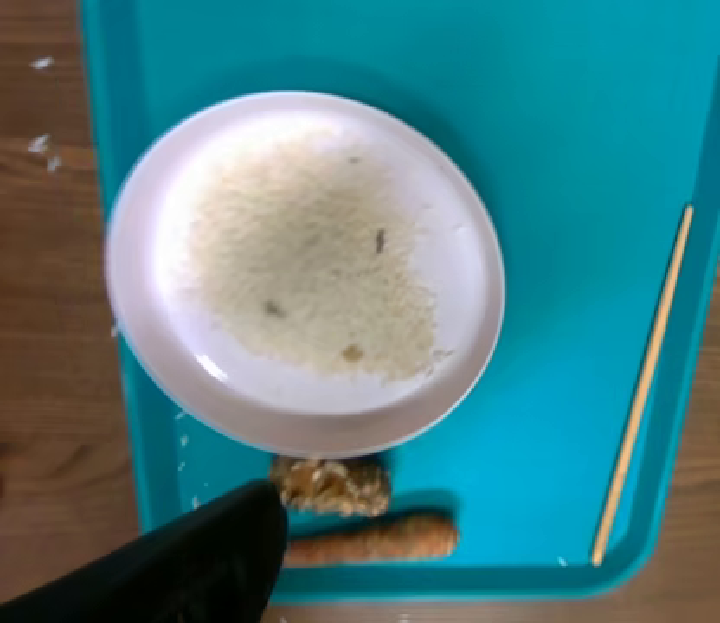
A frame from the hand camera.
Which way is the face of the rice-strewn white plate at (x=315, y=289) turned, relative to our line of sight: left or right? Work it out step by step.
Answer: Normal (right, down, forward): x=-0.15, y=0.29, z=-0.95
Result: left
